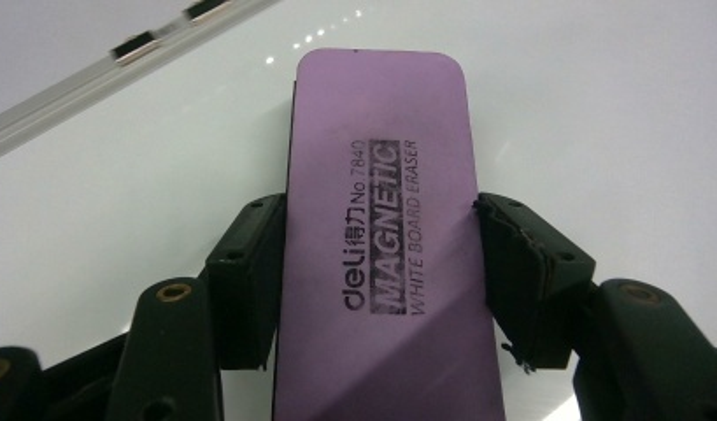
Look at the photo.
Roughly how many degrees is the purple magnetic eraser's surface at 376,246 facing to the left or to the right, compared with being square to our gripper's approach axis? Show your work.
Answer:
Normal (right, down, forward): x=0.06, y=-0.35, z=-0.93
Fingers: x=-0.03, y=-0.32, z=0.95
Result: 2 deg right.
